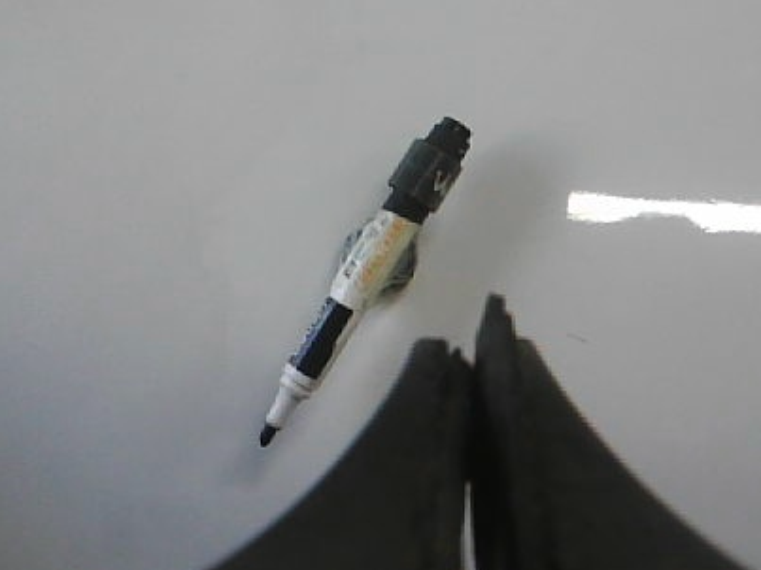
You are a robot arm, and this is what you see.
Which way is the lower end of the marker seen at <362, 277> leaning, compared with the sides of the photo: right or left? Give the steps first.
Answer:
Ends: lower <259, 443>; upper <458, 122>
Result: Left.
